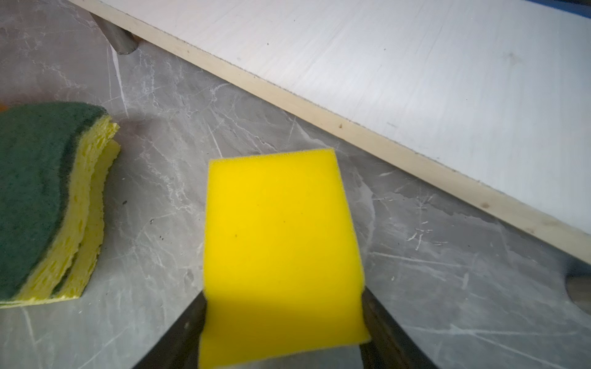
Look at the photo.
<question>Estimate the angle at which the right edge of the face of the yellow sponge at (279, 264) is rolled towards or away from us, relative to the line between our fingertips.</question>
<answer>1 deg away from us</answer>
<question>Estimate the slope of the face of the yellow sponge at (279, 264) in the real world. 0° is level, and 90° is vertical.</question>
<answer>0 deg</answer>
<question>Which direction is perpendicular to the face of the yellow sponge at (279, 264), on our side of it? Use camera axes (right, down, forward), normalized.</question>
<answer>[0.05, -0.44, -0.89]</answer>
